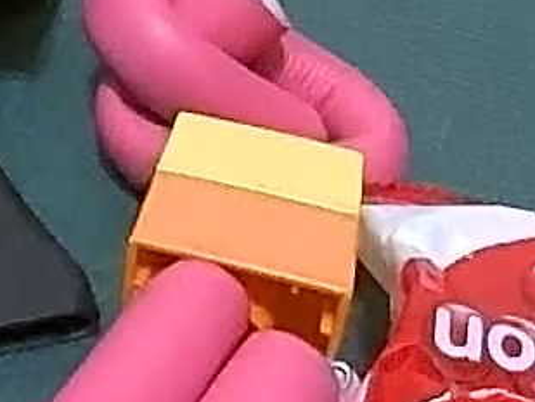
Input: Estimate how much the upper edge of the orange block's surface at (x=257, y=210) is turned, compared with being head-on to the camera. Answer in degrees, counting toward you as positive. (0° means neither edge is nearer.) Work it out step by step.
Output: Normal (right, down, forward): [0.16, -0.79, -0.60]
Result: -52
